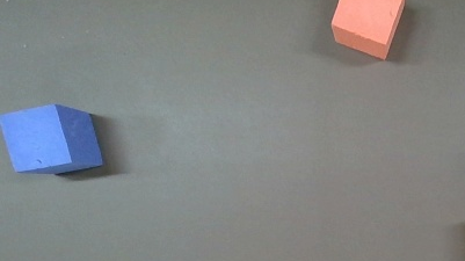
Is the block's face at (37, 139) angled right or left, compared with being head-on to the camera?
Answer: Left
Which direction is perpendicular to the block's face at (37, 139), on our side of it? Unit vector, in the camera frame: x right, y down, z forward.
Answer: (-0.26, -0.08, -0.96)
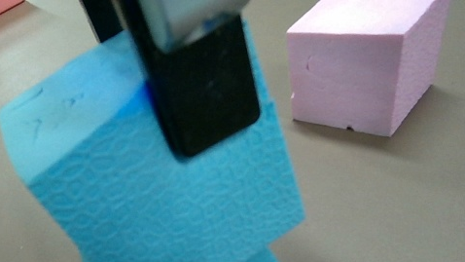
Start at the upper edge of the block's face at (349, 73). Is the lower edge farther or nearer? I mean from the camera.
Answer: Farther
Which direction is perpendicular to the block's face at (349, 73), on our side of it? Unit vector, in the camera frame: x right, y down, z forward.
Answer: (-0.56, 0.52, -0.64)
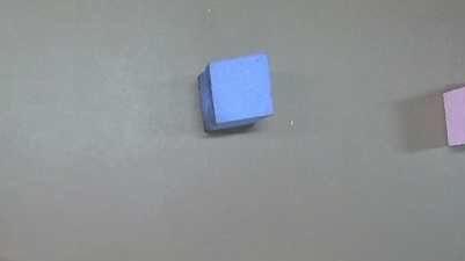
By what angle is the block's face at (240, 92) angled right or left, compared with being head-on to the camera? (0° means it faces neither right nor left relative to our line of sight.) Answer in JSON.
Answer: {"direction": "right", "degrees": 9}
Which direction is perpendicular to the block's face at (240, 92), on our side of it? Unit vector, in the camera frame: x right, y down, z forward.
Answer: (0.15, -0.06, -0.99)
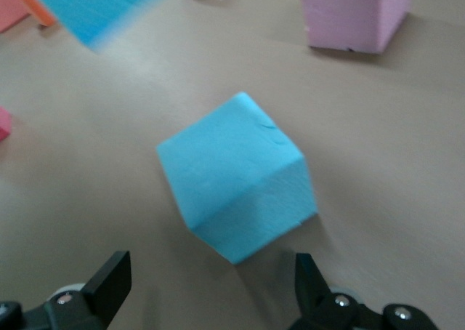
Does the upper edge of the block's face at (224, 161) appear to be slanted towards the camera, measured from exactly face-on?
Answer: No
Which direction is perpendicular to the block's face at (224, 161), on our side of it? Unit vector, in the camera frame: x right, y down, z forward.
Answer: (-0.35, -0.52, -0.78)
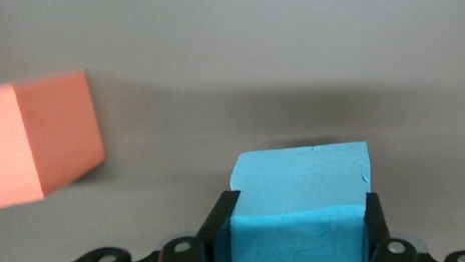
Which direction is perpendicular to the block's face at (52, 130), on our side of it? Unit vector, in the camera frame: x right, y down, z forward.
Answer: (0.95, -0.16, -0.28)
